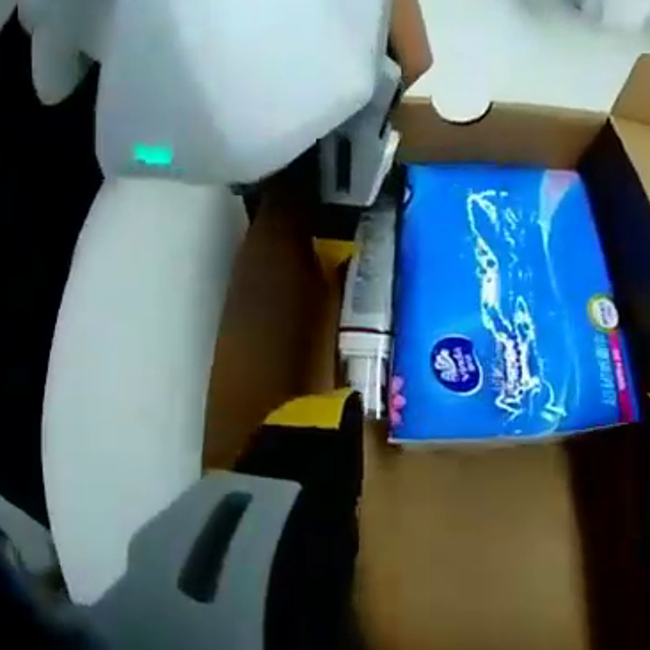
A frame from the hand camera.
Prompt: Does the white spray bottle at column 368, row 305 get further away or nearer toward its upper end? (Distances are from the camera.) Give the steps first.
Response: Ends: upper column 380, row 193; lower column 364, row 417
Axis, lower to upper (right, down, forward): x=0.12, y=-0.95, z=0.28
Result: Further away.

